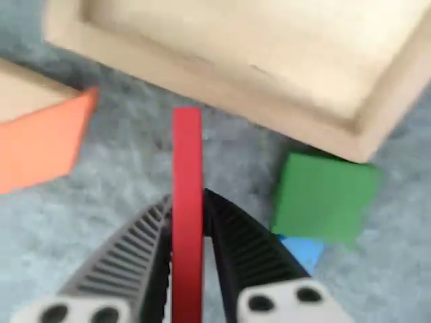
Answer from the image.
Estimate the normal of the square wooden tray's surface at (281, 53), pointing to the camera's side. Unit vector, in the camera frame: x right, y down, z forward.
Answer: (0.04, 0.48, -0.87)
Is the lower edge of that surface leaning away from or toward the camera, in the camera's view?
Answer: Away from the camera.
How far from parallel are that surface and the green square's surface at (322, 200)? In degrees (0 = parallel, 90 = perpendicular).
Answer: 8 degrees.
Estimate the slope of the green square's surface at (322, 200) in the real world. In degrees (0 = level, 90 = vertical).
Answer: 8 degrees.
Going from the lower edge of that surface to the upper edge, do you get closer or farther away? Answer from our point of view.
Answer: Closer.
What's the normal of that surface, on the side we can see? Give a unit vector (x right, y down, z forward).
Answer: (0.01, 0.36, -0.93)
